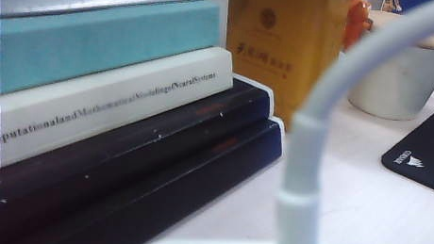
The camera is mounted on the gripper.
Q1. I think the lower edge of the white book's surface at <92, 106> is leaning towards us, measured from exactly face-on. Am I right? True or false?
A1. false

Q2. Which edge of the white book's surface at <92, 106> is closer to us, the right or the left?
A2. left

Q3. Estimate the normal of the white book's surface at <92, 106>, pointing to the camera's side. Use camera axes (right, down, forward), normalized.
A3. x=0.77, y=0.16, z=-0.62

